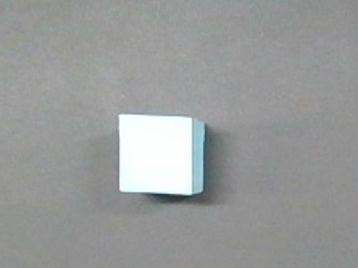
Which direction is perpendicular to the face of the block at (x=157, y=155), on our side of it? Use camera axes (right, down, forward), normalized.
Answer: (-0.14, -0.06, -0.99)
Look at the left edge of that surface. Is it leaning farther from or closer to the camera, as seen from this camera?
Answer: farther
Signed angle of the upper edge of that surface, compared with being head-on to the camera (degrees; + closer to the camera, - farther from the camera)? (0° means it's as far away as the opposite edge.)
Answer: -2
